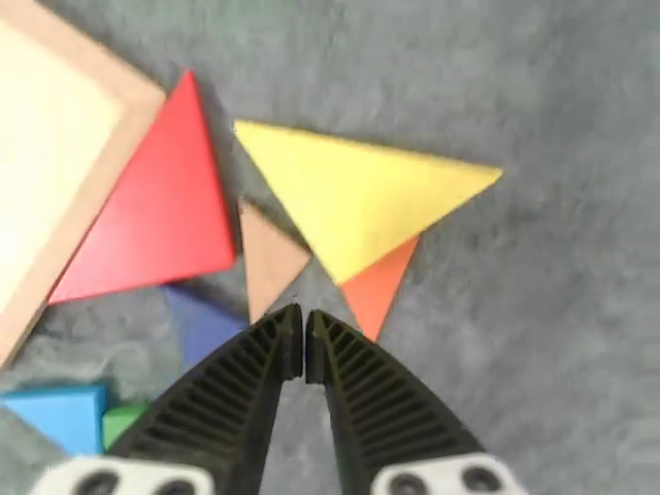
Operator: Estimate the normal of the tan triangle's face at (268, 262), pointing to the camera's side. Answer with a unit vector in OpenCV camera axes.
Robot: x=0.02, y=0.23, z=-0.97
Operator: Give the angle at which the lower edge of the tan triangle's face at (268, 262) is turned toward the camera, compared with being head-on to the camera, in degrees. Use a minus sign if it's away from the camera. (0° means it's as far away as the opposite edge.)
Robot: -15
